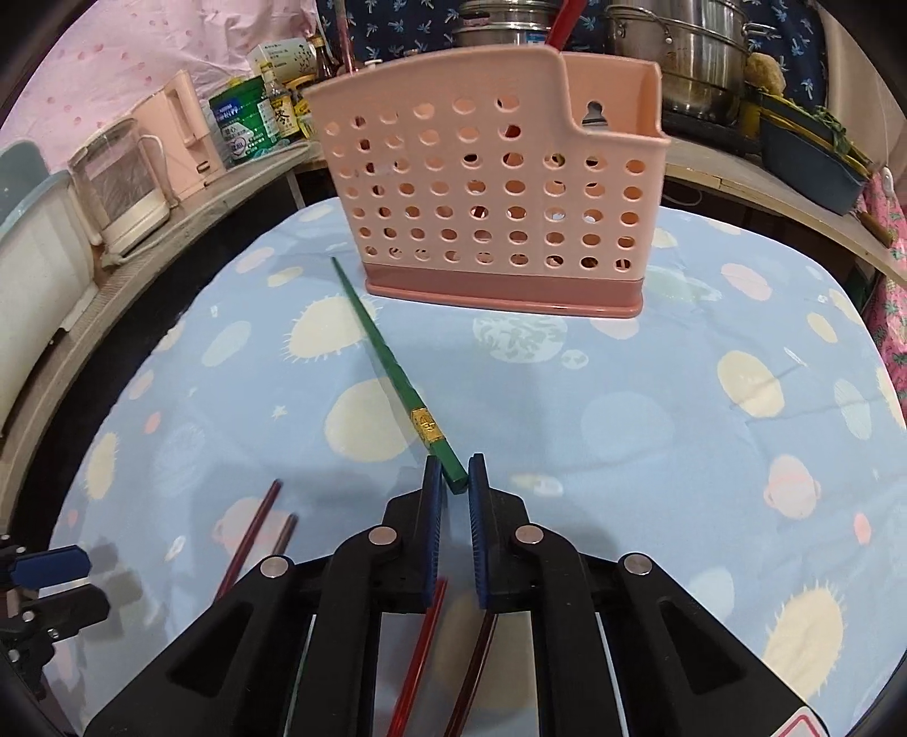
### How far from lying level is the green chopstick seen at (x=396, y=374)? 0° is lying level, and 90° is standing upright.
3°

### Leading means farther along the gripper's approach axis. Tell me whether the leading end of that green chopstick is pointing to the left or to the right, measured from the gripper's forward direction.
To the left

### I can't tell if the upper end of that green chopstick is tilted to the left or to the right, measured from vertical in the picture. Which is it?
To the left

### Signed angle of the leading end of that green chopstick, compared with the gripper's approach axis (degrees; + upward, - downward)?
28

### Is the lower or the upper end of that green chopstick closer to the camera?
The lower end

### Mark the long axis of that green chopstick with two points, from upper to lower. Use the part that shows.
(x=332, y=257) and (x=465, y=490)

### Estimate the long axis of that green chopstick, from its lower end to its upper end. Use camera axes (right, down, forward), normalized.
(-0.45, -0.59, 0.67)

